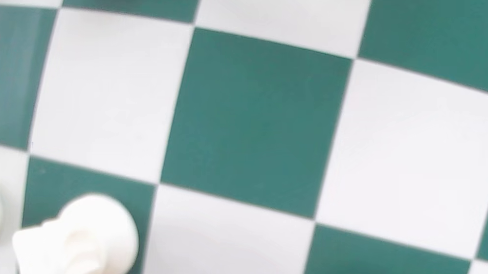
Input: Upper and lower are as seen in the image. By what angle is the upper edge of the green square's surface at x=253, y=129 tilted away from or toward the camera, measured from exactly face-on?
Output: toward by 3 degrees
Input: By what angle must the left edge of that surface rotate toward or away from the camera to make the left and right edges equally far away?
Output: turn it toward the camera by 9 degrees
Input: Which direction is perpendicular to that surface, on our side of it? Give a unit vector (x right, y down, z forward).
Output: (-0.18, 0.06, -0.98)
